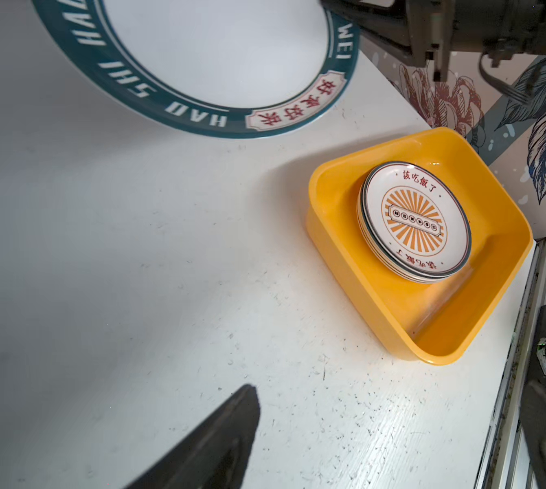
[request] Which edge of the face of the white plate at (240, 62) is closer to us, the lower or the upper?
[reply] The lower edge
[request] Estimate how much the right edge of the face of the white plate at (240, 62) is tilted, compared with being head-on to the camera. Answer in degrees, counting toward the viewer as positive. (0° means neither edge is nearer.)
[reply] 1
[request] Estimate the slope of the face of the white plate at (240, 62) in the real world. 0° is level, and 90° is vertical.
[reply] 20 degrees
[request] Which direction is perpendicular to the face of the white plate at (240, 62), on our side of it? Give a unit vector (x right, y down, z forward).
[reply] (0.01, -0.15, -0.99)
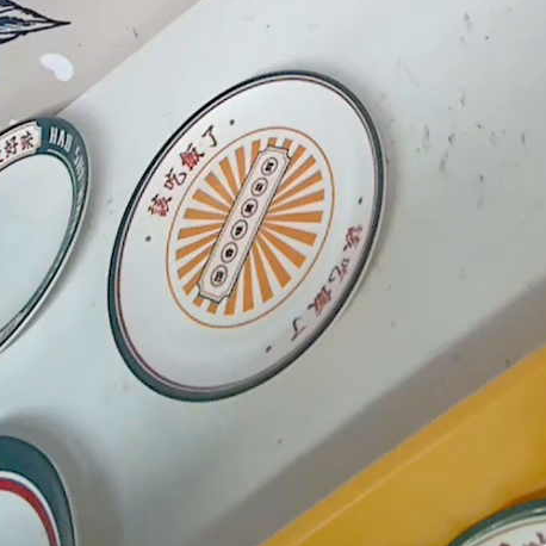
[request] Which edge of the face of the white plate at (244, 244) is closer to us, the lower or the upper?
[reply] The lower edge
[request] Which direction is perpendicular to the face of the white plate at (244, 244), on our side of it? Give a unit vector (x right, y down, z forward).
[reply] (-0.53, -0.39, -0.75)
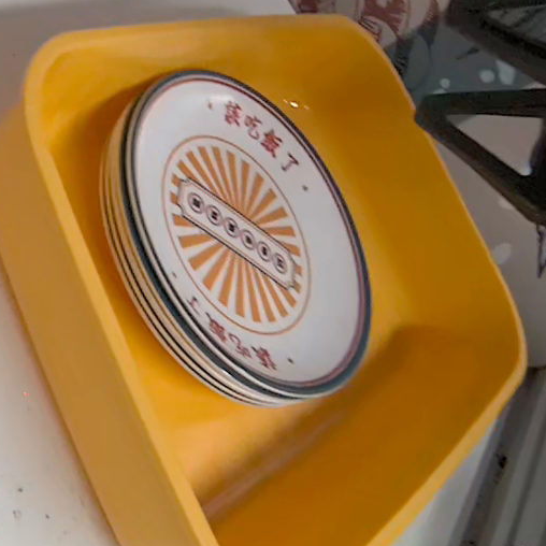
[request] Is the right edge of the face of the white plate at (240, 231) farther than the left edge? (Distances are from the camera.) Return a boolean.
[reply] True
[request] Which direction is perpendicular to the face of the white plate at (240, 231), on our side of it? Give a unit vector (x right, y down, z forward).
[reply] (0.74, -0.35, -0.58)
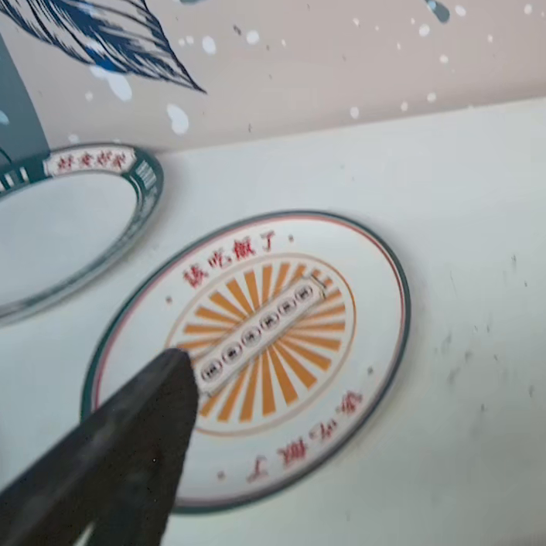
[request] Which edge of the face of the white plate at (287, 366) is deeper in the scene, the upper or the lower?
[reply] The upper edge
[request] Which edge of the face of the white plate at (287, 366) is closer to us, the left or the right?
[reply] The right edge
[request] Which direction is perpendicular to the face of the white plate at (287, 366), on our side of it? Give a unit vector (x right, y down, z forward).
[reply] (-0.22, -0.67, -0.71)
